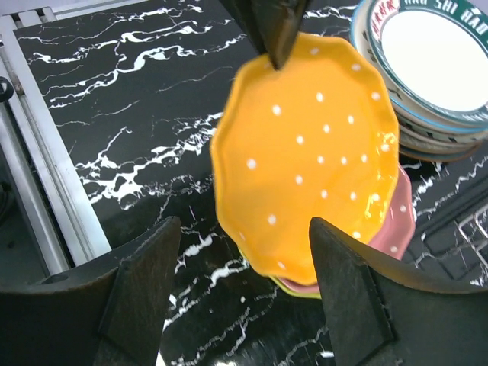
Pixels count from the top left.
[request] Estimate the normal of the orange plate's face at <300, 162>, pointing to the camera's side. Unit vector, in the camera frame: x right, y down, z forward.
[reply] (0.48, 0.10, -0.87)
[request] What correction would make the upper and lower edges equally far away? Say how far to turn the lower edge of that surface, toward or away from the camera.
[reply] Turn it toward the camera by 4°
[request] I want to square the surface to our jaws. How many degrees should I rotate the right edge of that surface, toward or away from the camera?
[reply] Turn it toward the camera by 29°
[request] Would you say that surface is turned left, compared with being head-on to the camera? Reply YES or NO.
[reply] NO
